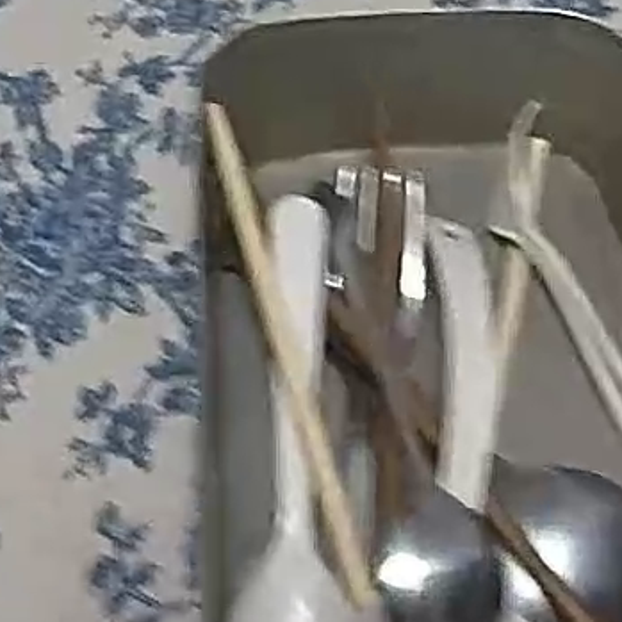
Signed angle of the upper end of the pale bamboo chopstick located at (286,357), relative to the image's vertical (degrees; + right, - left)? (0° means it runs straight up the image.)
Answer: -17
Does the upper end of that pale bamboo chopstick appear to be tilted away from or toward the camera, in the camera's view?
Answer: Away
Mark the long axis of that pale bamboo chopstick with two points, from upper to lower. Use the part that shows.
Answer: (208,103) and (366,610)
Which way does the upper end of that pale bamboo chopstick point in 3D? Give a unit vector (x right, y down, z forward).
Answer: (-0.29, -0.88, 0.38)
